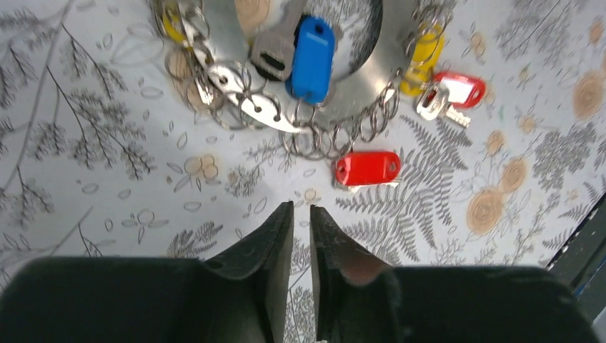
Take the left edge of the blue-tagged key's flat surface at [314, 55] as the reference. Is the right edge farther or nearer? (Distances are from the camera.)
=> Farther.
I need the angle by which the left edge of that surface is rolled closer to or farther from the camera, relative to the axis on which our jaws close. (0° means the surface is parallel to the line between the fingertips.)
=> 23 degrees closer.
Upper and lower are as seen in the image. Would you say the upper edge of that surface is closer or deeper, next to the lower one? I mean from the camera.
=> Deeper.
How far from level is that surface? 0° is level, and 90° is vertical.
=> 15 degrees.
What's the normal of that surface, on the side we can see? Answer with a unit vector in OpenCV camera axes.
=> [0.39, -0.09, -0.92]
